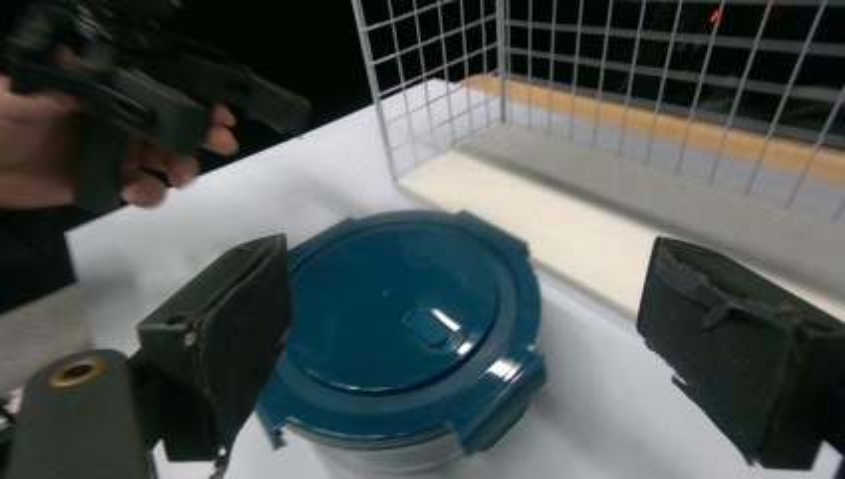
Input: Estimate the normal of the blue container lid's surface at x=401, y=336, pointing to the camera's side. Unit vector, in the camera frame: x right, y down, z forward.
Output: [-0.12, -0.77, -0.63]
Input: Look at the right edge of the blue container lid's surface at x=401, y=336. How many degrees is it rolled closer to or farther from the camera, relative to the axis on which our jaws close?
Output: 8 degrees closer to the camera
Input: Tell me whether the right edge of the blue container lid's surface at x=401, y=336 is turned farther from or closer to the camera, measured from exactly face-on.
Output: closer to the camera
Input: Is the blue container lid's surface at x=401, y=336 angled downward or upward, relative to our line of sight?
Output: upward
